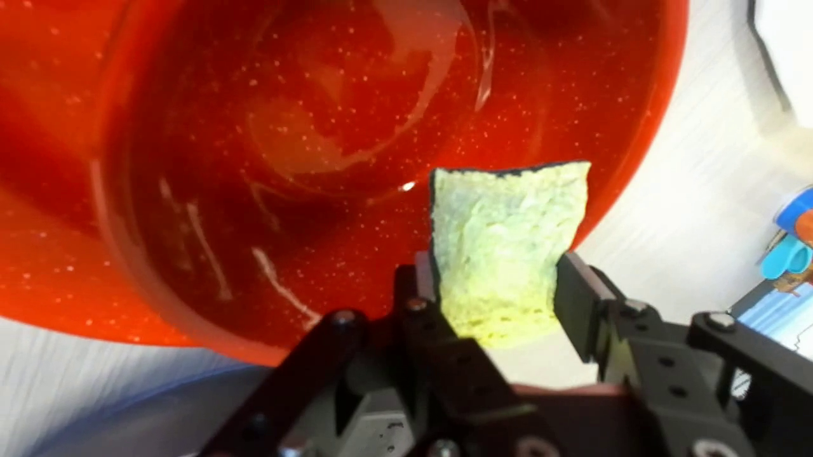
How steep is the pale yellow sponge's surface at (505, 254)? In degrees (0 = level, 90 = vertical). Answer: 32 degrees.
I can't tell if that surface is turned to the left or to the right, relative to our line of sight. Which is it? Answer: To the right.
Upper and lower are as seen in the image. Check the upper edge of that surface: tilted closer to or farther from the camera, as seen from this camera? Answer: Closer to the camera.
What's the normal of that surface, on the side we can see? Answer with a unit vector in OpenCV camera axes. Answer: [0.12, 0.28, -0.95]
